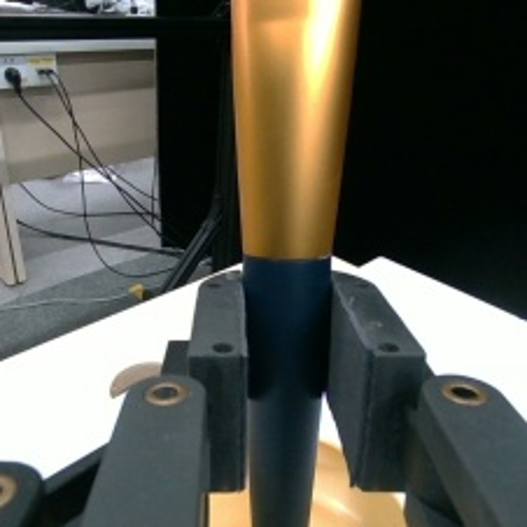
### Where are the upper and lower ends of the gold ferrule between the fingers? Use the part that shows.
column 298, row 0 and column 285, row 258

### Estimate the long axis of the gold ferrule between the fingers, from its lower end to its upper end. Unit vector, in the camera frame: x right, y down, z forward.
x=0.03, y=-0.95, z=-0.31

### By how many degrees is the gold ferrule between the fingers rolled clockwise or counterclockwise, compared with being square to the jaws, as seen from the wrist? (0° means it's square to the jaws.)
1 degree clockwise

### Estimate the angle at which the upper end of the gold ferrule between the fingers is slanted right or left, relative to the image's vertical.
3 degrees right

